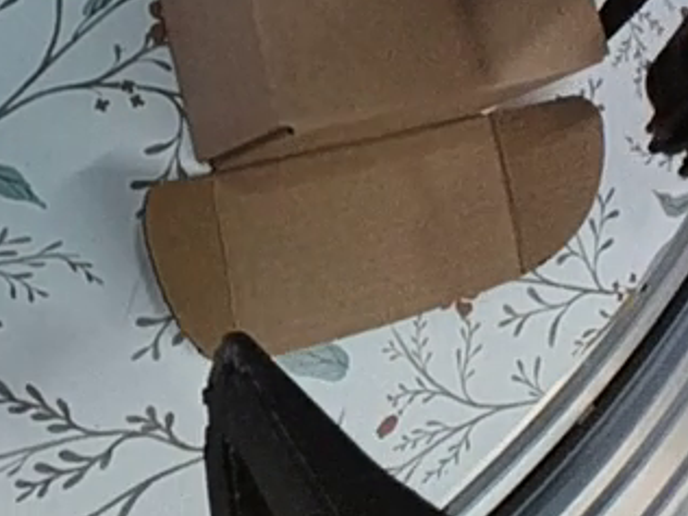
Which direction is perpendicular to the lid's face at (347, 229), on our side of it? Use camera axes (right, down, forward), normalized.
x=0.47, y=0.01, z=-0.88
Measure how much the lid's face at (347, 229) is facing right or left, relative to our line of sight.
28 degrees right
